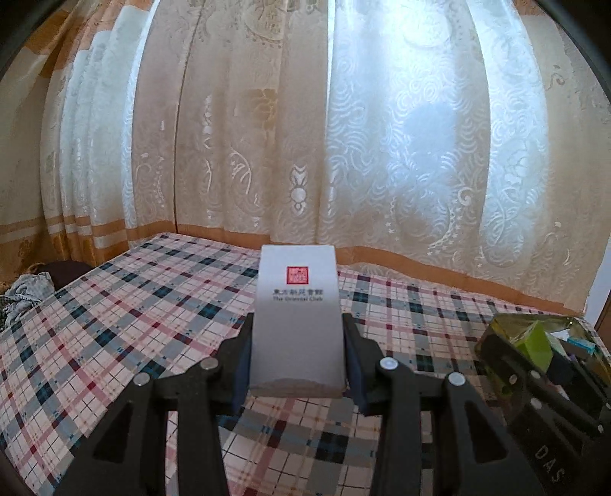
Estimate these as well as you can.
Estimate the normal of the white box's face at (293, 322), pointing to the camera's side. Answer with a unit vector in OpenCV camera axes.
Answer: x=0.03, y=-0.64, z=-0.77
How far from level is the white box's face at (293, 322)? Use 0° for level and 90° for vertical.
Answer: 28°.
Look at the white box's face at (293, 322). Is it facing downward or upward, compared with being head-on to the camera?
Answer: Up.
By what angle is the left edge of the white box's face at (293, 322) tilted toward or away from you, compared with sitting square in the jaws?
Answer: 0°.
